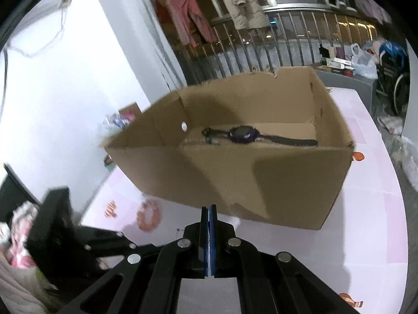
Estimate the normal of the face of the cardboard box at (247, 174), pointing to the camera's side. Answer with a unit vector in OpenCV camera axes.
(-0.39, 0.70, -0.60)

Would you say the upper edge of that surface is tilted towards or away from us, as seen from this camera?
Towards us

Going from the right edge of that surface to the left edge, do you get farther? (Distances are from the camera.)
Yes

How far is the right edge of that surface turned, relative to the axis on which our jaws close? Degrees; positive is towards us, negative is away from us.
23

